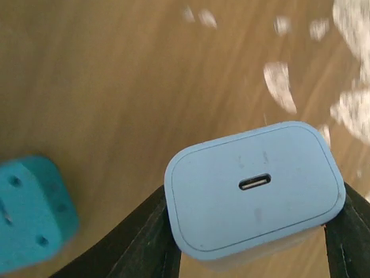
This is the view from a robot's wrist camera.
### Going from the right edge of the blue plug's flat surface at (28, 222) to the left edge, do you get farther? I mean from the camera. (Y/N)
Y

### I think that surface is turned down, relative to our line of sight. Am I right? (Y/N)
Y

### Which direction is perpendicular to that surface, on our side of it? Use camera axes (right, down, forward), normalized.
[-0.23, 0.26, -0.94]

